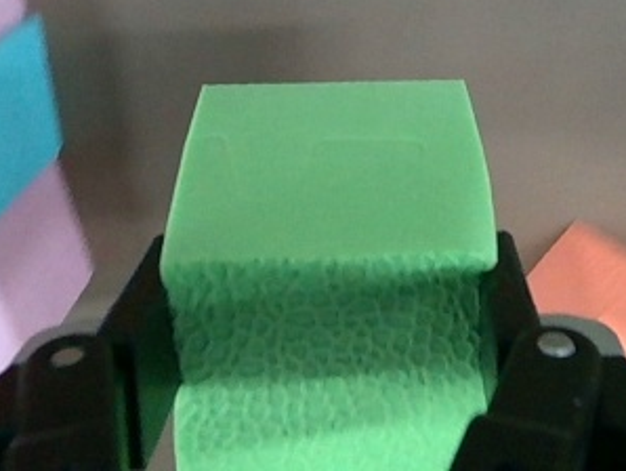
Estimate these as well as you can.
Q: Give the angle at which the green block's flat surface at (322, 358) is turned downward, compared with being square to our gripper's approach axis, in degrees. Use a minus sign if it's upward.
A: 8
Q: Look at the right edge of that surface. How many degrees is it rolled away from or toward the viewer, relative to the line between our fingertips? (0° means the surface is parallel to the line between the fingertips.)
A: 1° away from the viewer
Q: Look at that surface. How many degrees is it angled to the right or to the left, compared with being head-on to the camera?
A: 3° to the left
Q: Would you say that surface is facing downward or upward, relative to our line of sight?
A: downward
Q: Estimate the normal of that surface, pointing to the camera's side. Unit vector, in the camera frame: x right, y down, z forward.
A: (-0.06, 0.54, -0.84)
